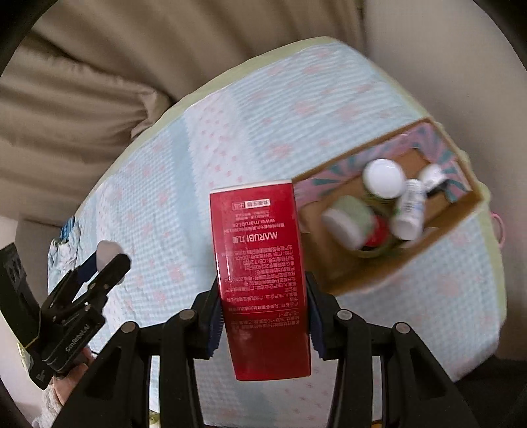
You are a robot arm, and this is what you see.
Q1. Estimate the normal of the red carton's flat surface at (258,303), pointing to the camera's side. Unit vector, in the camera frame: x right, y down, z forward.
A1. x=-0.09, y=-0.14, z=-0.99

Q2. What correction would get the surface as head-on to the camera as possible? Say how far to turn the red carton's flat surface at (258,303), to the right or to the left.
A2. turn it 7 deg to the right

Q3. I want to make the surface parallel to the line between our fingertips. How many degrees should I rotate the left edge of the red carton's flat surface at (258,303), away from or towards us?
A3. turn it 5 deg towards us

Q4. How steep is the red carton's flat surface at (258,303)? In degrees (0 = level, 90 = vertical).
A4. 17 deg

